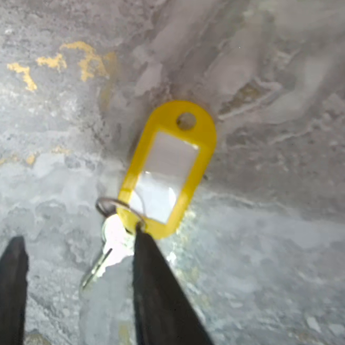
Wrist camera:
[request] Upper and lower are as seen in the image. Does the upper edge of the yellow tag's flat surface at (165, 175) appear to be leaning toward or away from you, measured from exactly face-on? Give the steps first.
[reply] Normal (right, down, forward): (-0.01, 0.53, -0.85)
Result: Toward
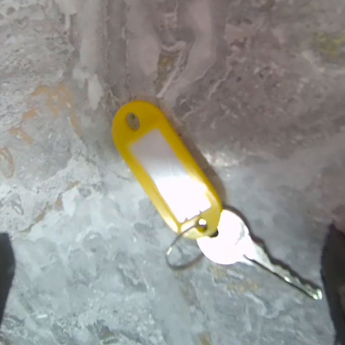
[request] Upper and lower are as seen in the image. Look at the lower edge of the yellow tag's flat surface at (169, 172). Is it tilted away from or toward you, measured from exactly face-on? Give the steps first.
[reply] Normal (right, down, forward): (-0.33, 0.51, -0.79)
Result: Away
